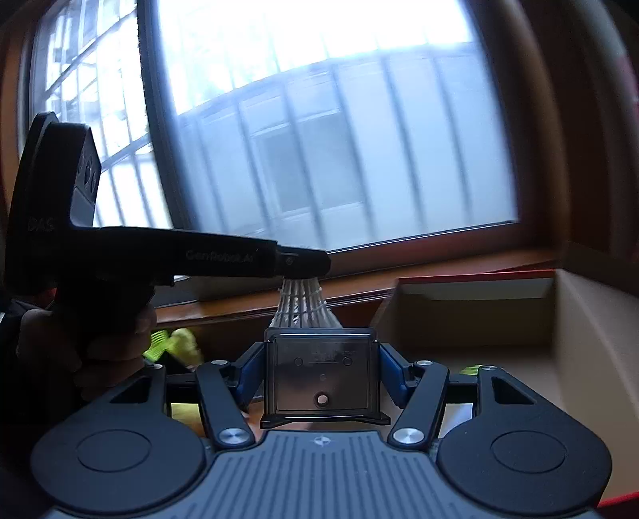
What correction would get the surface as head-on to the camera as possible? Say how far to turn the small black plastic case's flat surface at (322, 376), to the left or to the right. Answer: turn it left by 1°
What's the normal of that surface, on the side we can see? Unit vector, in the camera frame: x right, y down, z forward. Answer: [0.00, -0.41, -0.91]
